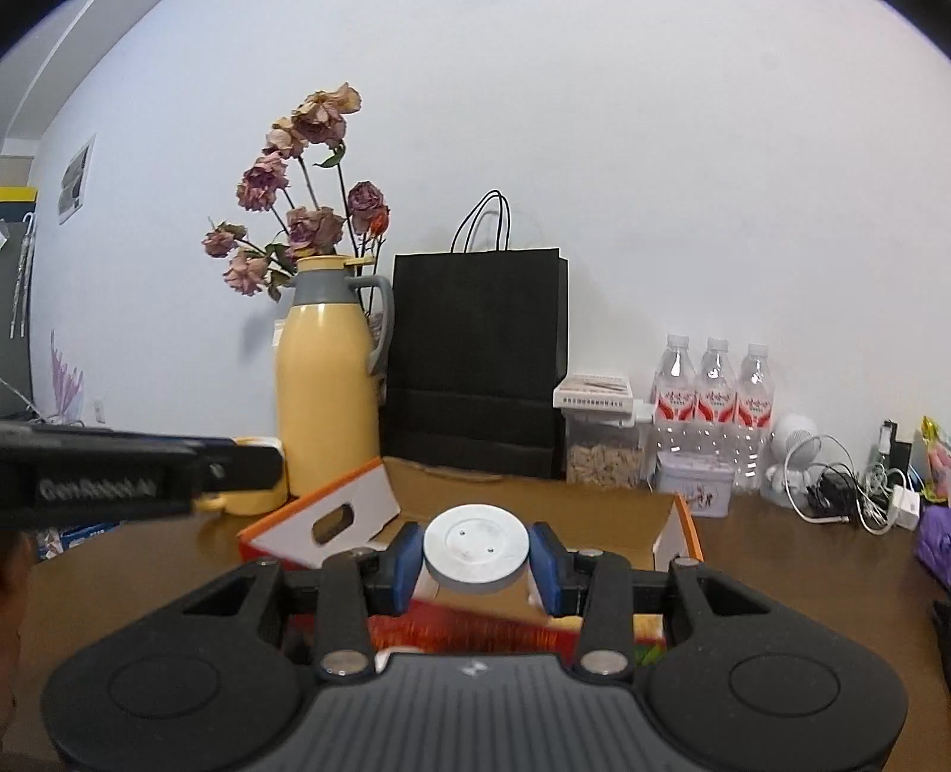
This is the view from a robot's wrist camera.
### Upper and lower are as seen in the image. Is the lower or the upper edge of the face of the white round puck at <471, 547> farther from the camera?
upper

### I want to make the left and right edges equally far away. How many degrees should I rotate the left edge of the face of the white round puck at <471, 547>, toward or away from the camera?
turn it 3 degrees toward the camera

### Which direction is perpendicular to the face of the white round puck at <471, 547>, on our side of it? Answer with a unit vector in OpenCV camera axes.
(-0.03, -0.87, -0.49)

